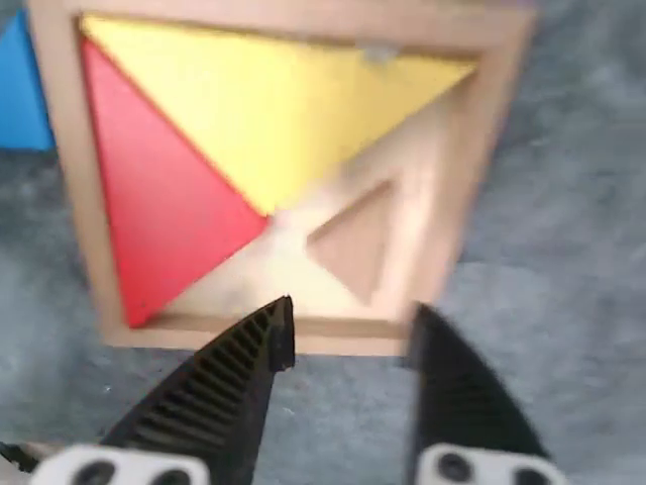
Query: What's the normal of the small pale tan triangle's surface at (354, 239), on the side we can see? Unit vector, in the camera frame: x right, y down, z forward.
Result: [-0.07, 0.48, -0.87]
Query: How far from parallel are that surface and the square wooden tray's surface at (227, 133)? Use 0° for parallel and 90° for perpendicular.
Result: 6°
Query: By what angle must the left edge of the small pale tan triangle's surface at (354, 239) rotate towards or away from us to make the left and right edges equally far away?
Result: 0°
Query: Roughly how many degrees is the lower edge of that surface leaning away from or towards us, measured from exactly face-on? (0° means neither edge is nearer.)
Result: Away from us by 28°
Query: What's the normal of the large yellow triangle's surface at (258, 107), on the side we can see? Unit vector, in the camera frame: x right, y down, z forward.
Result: [0.01, 0.53, -0.85]
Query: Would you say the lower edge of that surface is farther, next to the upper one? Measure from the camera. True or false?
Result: True
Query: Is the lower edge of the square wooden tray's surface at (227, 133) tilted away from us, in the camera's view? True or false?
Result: True
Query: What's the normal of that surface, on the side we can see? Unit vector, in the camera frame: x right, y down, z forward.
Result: [0.01, 0.54, -0.84]
